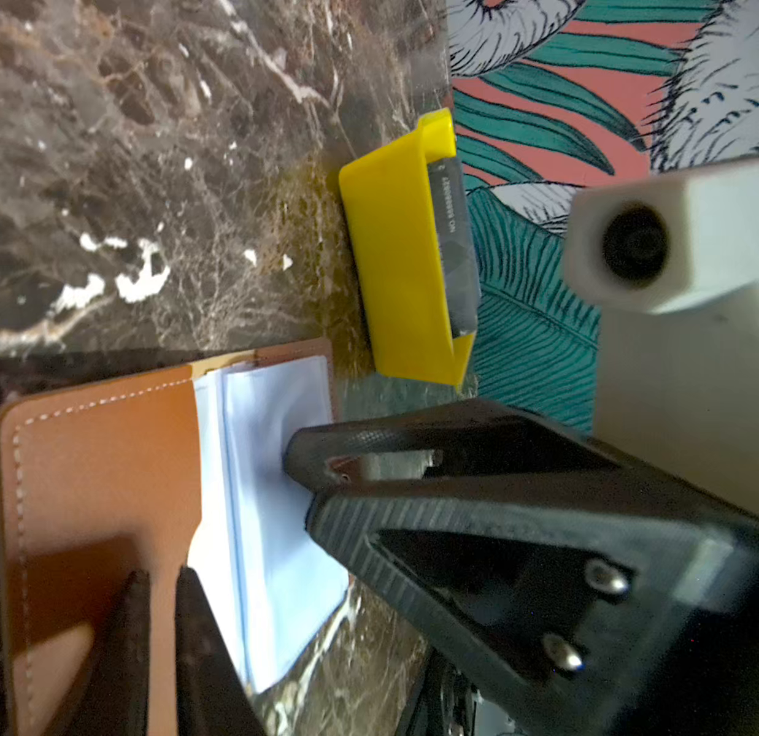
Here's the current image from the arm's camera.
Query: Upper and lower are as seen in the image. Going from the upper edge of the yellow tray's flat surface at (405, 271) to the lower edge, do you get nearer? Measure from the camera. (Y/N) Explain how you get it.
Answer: Normal (right, down, forward): [-0.45, 0.44, -0.78]
Result: N
